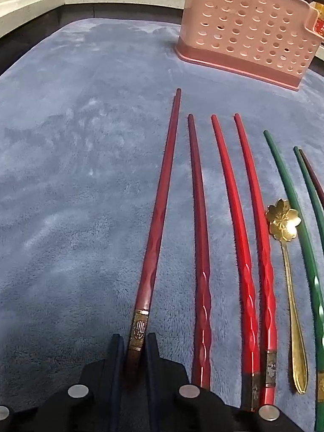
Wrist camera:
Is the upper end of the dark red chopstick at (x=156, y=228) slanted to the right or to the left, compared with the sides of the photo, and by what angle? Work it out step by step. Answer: Ends: upper (x=178, y=88); lower (x=131, y=368)
Result: to the right by 10°
